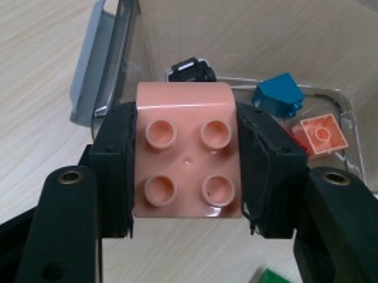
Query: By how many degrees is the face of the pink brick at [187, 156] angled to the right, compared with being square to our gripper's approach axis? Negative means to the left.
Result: 0
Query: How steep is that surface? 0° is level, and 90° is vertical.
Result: 22°.
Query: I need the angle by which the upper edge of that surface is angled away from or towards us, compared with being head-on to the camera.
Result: 5° towards.
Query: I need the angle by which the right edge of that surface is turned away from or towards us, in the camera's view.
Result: 5° away.
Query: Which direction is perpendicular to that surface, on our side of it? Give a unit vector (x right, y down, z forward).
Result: (0.10, 0.04, -0.99)
